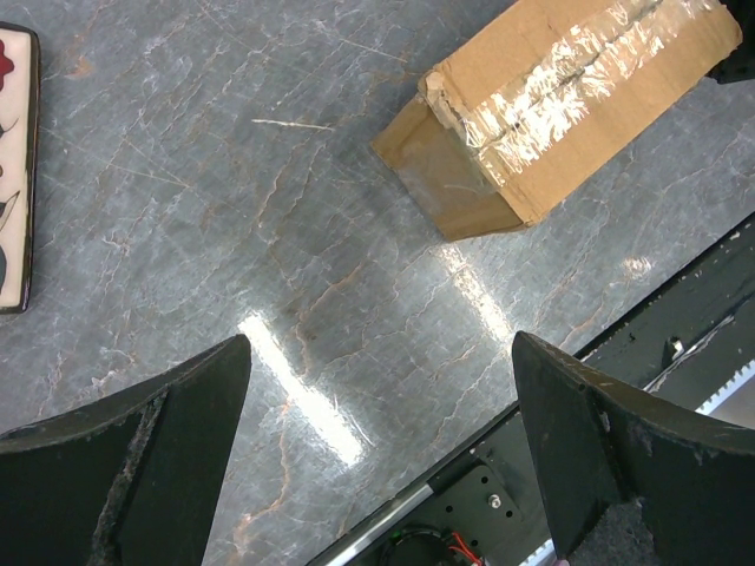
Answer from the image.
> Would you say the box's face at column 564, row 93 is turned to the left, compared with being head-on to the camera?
nope
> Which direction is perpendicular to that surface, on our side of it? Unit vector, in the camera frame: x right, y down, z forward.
x=0.16, y=0.01, z=-0.99
